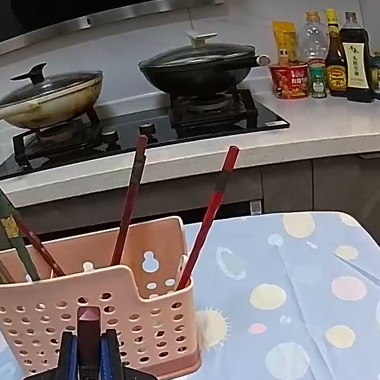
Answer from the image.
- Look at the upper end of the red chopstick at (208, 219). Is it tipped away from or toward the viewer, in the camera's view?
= Toward the viewer.
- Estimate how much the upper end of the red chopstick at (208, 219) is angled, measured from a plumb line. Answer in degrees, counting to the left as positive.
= -29
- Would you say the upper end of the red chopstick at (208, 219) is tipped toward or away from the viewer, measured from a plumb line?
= Away from the viewer.
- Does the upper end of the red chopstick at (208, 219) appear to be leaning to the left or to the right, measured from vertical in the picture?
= To the right.
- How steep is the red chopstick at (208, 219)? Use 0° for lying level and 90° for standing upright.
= 58 degrees.
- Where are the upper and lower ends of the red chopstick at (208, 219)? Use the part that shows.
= (235, 146) and (178, 292)
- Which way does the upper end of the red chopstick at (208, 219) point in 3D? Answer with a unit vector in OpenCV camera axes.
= (0.35, -0.93, -0.12)
